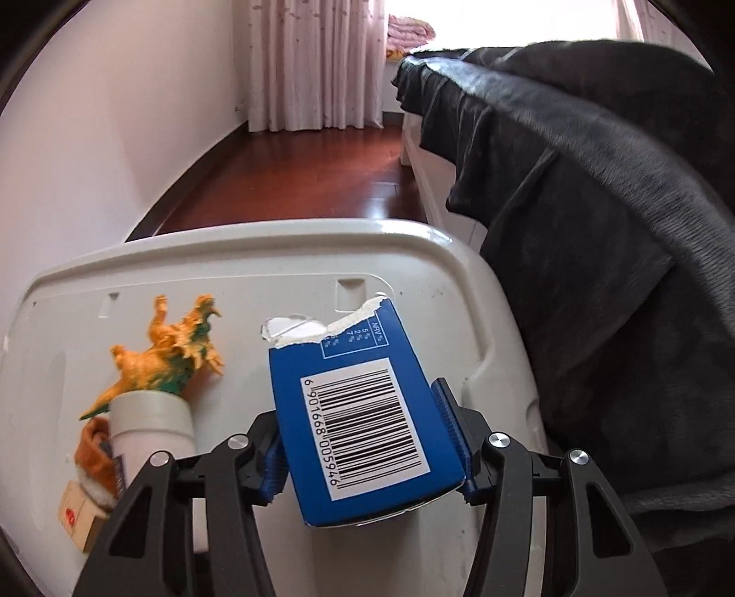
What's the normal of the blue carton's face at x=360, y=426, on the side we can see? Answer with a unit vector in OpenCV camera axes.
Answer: x=0.01, y=-0.58, z=-0.82
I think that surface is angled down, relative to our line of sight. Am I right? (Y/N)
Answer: N
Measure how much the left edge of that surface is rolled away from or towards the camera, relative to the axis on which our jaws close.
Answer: 1° towards
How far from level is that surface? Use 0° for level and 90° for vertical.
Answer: 4°
